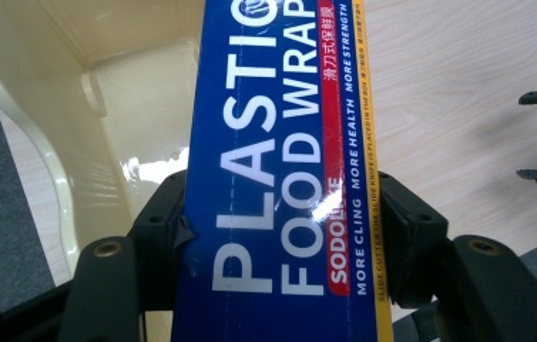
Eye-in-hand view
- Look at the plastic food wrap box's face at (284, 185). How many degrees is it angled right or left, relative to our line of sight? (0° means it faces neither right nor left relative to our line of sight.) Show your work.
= Normal (right, down, forward): [0.06, -0.29, -0.95]
Result: 7° right
